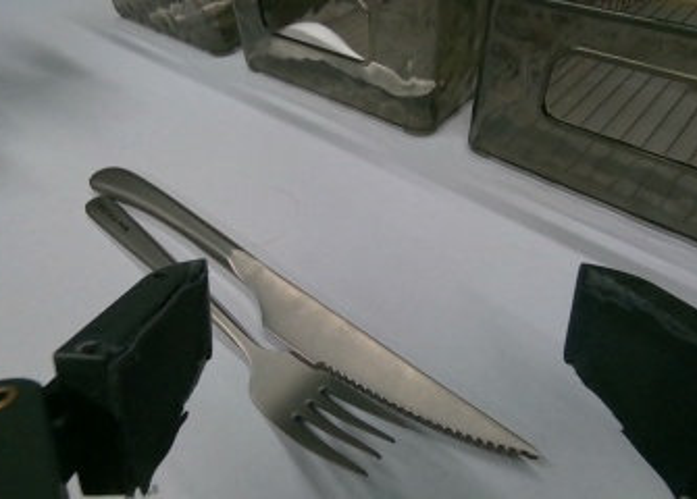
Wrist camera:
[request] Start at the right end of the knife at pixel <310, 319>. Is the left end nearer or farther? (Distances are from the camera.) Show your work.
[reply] Ends: left <104, 163>; right <524, 480>
Axis, right to left (right, down, forward): (-0.75, -0.46, 0.47)
Result: farther
